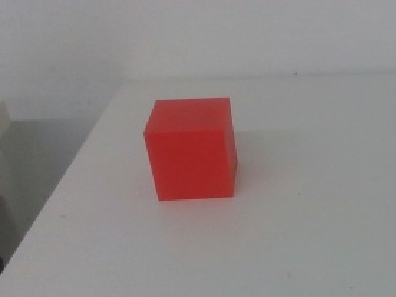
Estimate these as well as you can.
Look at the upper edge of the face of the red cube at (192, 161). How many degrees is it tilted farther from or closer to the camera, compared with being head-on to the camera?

33 degrees closer

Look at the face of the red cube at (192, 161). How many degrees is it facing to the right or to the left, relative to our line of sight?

7 degrees left

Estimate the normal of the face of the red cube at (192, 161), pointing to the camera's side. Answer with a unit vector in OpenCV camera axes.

(-0.09, 0.53, -0.84)

